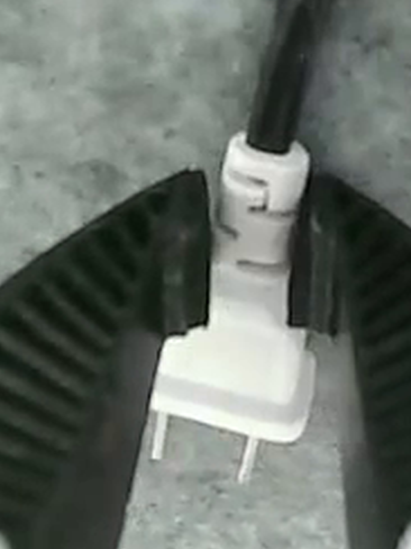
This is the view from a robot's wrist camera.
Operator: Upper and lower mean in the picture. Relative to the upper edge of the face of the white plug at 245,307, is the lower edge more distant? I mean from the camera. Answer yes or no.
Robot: yes
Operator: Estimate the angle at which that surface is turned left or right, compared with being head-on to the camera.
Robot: 13° left
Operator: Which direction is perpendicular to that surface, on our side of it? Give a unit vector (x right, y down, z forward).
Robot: [-0.21, 0.59, -0.78]
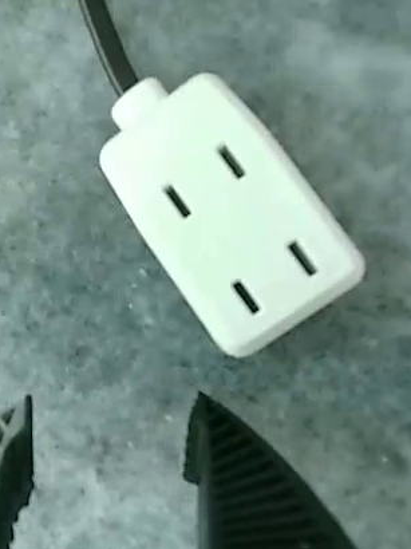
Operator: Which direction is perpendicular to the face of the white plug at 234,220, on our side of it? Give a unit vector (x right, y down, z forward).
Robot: [-0.03, -0.07, -1.00]
